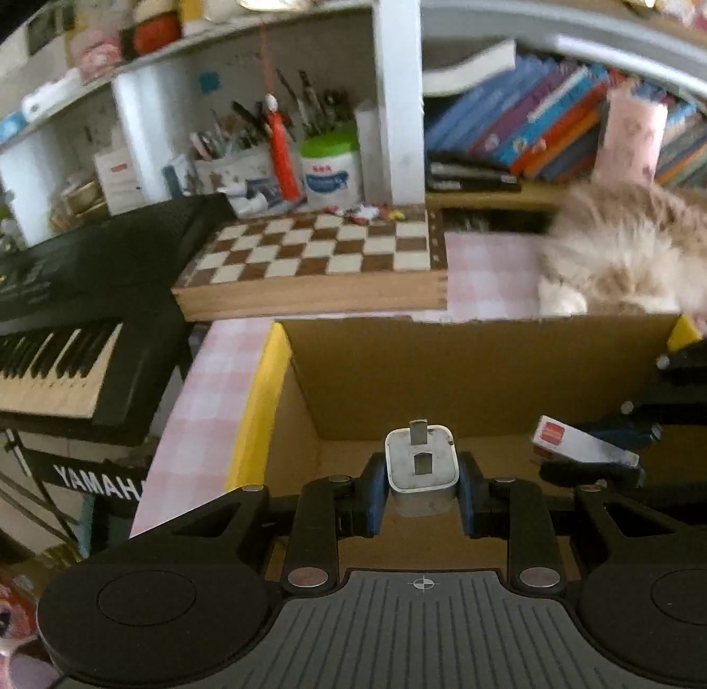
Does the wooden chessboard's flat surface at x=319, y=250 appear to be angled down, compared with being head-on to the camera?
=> no
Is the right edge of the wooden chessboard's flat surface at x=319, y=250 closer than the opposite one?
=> yes
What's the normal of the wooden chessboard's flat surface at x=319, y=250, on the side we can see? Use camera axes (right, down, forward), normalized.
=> x=-0.15, y=-0.70, z=-0.70
